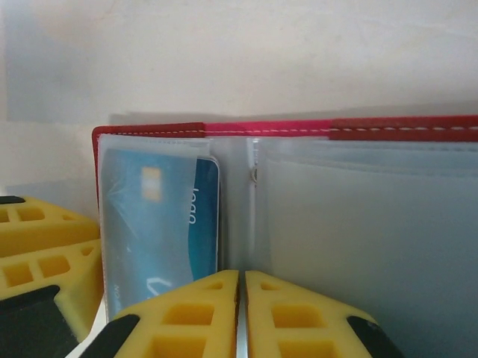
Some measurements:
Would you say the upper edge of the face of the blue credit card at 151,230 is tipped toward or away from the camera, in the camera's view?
Toward

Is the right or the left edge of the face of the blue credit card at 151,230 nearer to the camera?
Right

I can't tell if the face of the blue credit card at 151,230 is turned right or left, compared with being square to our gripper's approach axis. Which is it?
Left

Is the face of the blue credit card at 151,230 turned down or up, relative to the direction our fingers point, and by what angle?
Up by 18 degrees

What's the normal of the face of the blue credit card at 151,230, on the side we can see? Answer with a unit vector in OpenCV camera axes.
[-0.45, 0.13, -0.88]

